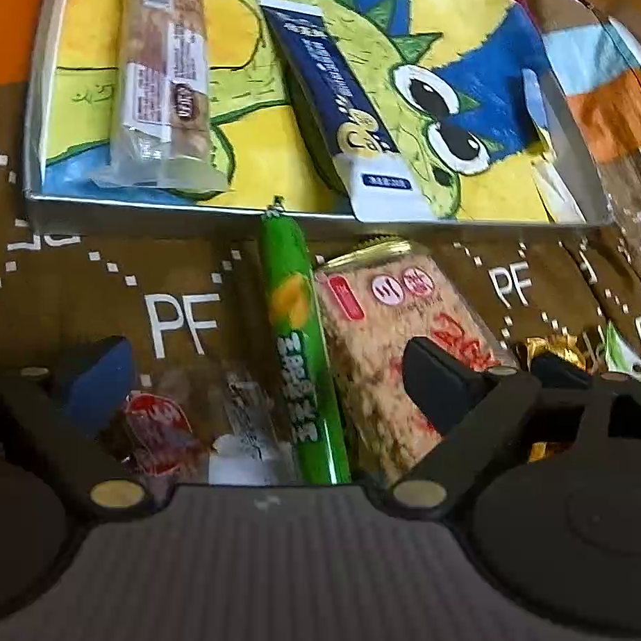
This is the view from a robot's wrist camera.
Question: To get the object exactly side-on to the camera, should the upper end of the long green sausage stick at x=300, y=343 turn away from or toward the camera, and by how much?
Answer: turn it 9° toward the camera

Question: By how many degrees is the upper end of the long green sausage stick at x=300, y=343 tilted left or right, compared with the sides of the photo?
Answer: 10° left

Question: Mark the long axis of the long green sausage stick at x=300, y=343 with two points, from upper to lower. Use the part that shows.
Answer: x=274, y=198 and x=326, y=487

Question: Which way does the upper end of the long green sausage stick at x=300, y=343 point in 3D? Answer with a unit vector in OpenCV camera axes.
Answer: x=-0.19, y=-0.97, z=0.17

